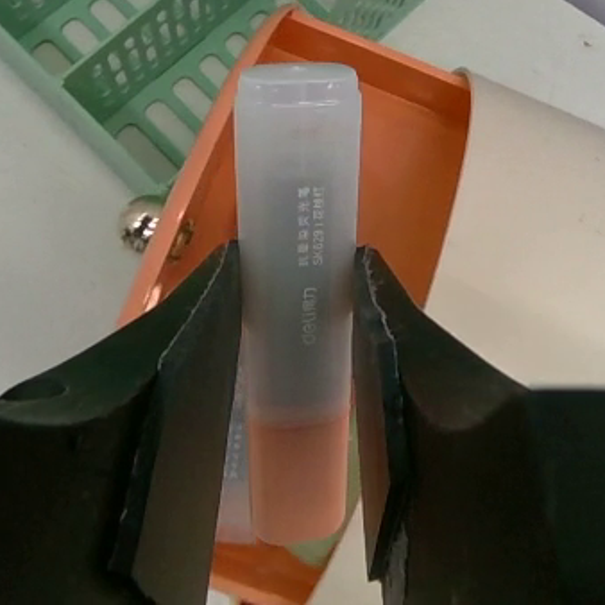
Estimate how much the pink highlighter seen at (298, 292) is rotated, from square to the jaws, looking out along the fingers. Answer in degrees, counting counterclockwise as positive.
-1
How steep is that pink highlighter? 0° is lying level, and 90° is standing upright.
34 degrees.
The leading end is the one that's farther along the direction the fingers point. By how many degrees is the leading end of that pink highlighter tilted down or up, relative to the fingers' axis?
Up by 58 degrees.
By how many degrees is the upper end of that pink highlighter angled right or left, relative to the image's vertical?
Right by 1 degree.
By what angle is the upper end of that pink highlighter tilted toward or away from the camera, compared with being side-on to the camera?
Toward the camera by 31 degrees.
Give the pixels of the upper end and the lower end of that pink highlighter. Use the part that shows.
(301, 63) and (295, 543)
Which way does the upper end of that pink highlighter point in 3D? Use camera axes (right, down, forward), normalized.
(0.01, -0.88, -0.48)
